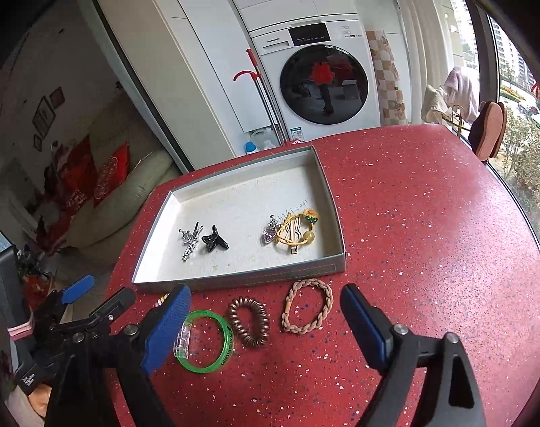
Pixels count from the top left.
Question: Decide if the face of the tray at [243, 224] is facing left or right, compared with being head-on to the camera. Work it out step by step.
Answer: Normal (right, down, forward): [-0.32, -0.67, -0.67]
Result: Left.

